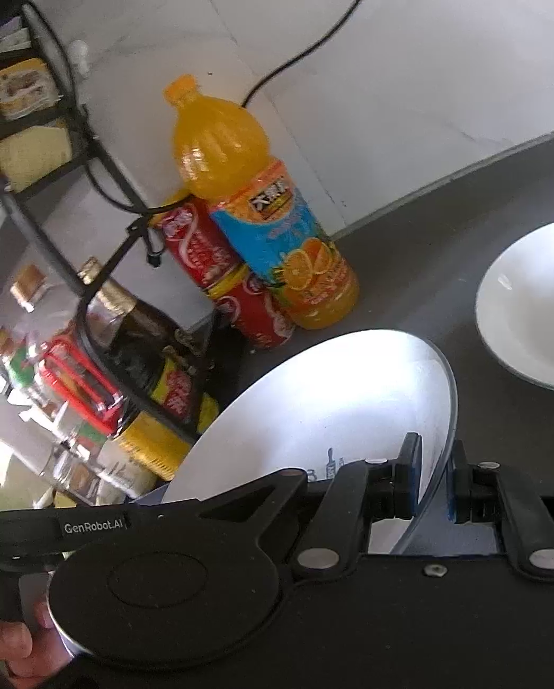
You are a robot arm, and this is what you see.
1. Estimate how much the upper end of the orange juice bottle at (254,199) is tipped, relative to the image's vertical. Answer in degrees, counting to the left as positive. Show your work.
Ends: upper (177,78); lower (340,318)
Result: 34
